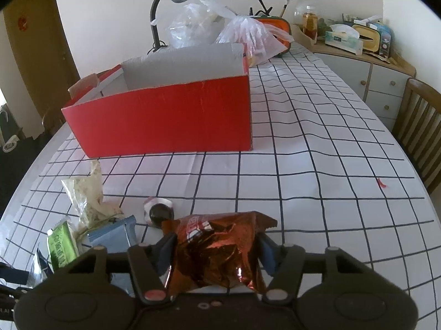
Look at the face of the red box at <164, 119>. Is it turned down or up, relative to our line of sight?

Down.

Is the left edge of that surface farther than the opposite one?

Yes.

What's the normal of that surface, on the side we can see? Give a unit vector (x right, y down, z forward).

[-0.09, 0.76, -0.64]

